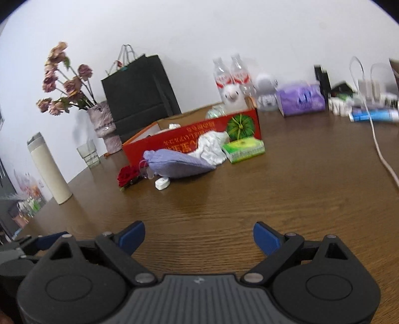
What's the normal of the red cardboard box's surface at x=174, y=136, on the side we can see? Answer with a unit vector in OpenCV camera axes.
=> (-0.18, 0.51, -0.84)
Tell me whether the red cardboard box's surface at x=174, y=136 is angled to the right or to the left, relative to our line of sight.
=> left
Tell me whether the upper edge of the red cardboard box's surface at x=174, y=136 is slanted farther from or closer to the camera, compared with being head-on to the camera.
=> closer
